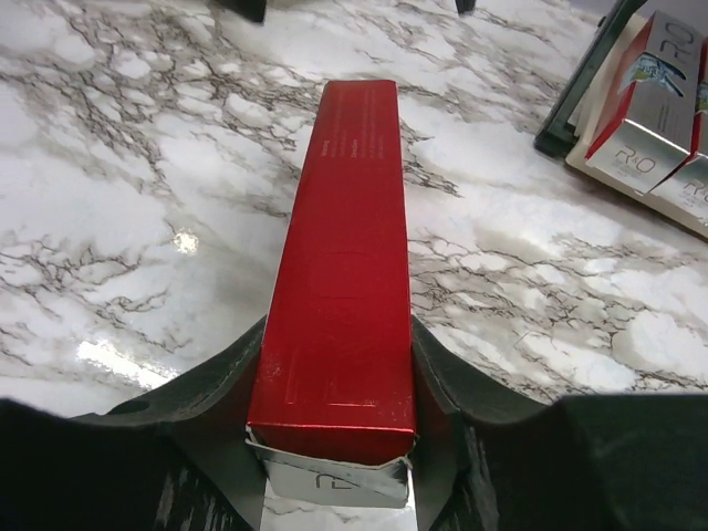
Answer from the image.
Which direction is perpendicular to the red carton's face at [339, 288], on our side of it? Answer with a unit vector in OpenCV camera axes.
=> x=0.00, y=-0.69, z=-0.72
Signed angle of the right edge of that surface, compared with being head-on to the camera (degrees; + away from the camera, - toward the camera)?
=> -2
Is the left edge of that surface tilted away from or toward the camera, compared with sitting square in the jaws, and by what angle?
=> toward the camera by 1 deg
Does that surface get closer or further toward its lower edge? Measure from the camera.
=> closer
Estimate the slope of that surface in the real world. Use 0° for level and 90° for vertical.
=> 17 deg
